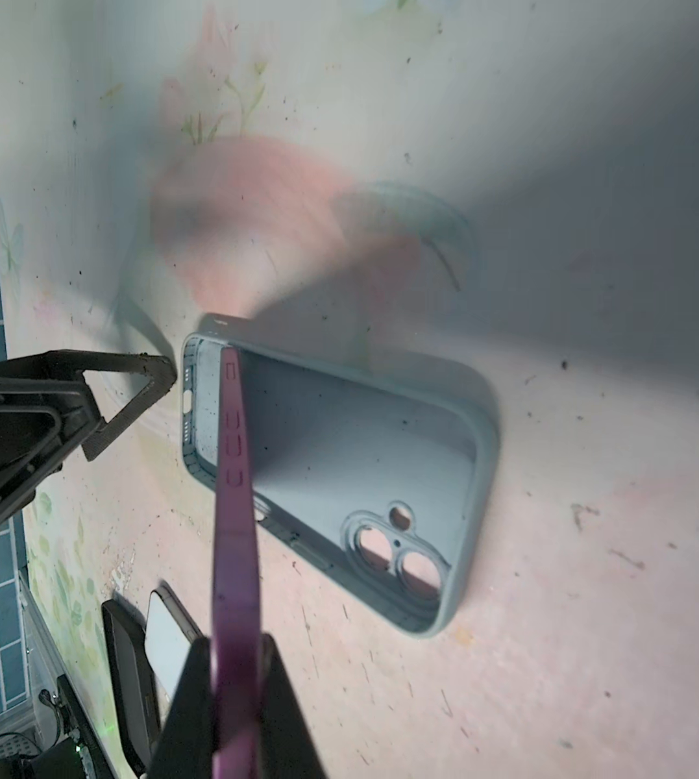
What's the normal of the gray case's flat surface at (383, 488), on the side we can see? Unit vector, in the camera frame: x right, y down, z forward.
(-0.58, 0.13, -0.81)
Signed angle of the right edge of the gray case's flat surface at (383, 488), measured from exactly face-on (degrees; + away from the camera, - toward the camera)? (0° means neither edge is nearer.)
-33
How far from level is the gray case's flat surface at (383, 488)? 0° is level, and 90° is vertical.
1 degree.
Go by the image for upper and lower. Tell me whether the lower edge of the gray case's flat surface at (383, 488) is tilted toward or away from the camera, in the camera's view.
Away from the camera.
